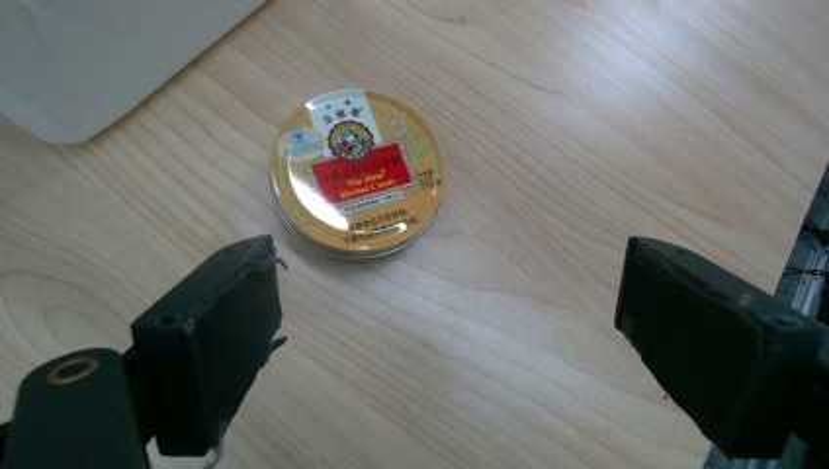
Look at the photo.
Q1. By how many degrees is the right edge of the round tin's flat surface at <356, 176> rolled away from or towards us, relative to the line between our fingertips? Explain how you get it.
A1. Normal (right, down, forward): (0.17, -0.26, -0.95)
Line between the fingertips: (1.00, 0.01, 0.01)
Result: 9 degrees away

